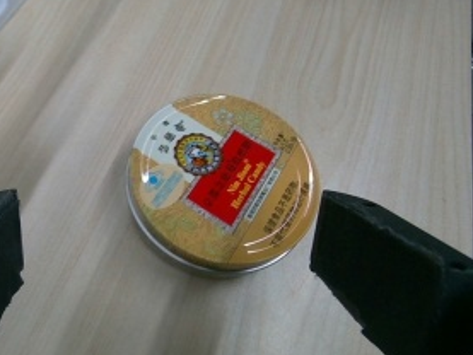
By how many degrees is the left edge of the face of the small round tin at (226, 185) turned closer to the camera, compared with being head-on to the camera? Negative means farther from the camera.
18
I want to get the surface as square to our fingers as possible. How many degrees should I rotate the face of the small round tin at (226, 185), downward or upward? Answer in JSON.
{"turn": "down", "degrees": 43}
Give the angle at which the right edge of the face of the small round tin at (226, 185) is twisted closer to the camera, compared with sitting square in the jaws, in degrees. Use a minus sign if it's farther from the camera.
-3
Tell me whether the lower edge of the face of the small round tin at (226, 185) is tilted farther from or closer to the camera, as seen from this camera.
closer
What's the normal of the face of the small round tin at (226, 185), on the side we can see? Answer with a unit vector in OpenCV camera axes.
[0.29, -0.45, -0.84]
